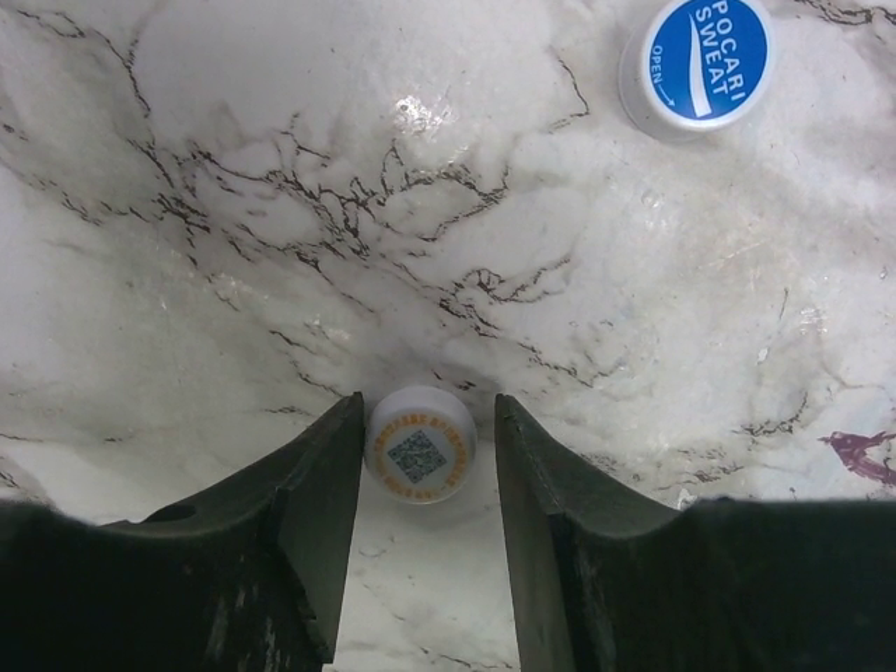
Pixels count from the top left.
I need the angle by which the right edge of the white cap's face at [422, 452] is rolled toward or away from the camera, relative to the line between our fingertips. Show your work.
Normal (right, down, forward): x=0.01, y=0.20, z=-0.98
Line between the fingertips: x=1.00, y=-0.02, z=-0.02
Result: away by 1°

